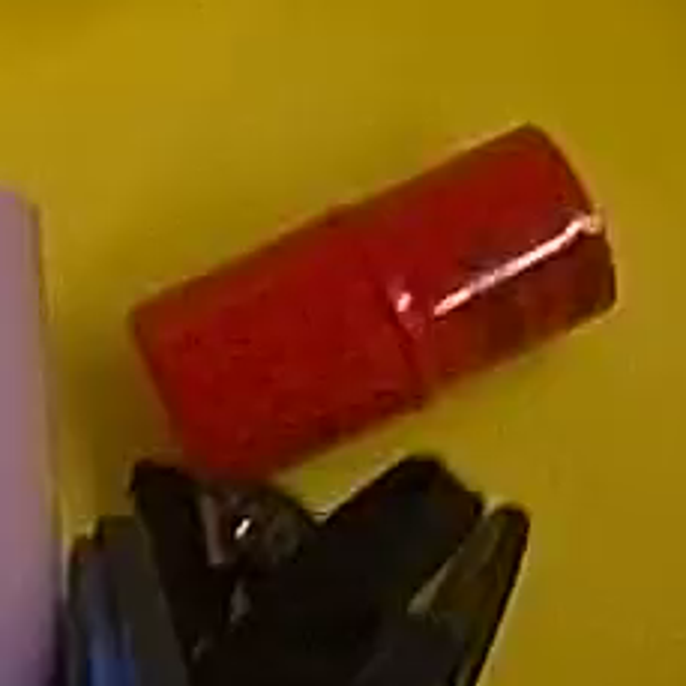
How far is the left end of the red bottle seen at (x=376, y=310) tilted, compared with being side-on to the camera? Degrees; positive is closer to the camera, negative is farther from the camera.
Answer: 8
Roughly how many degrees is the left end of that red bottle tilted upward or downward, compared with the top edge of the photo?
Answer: 25° down
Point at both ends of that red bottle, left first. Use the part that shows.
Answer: (x=154, y=410) and (x=595, y=205)
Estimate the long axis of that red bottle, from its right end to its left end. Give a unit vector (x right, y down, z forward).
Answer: [-0.91, 0.41, -0.11]
